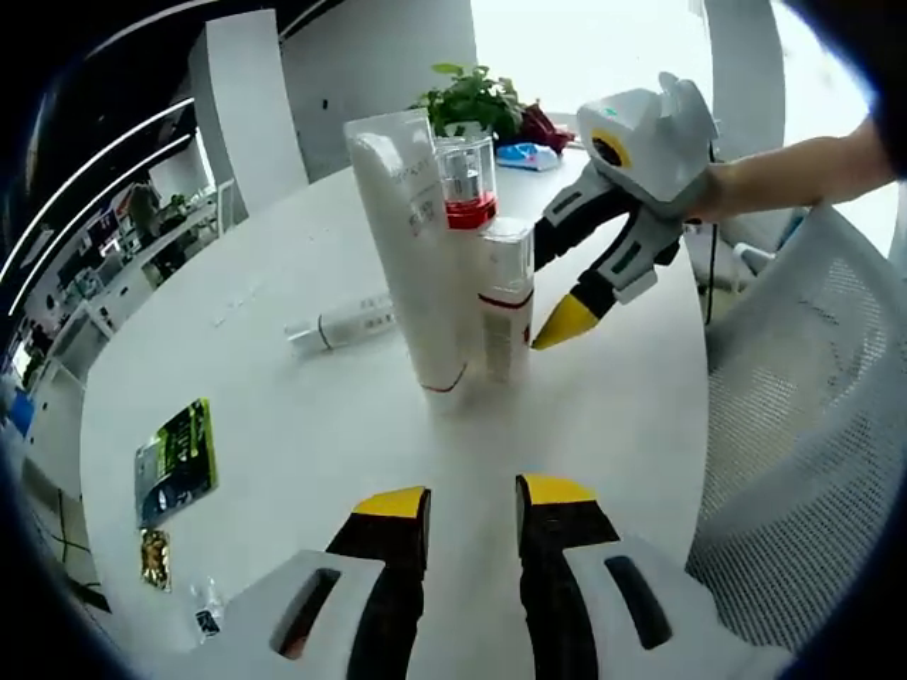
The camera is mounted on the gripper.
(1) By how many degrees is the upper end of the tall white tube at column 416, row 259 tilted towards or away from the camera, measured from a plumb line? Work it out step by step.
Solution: Ends: upper column 390, row 112; lower column 447, row 407
Axis, lower to upper (right, down, forward): x=-0.12, y=-0.75, z=-0.66
Up: x=-0.11, y=-0.70, z=-0.70
Result: 4° away
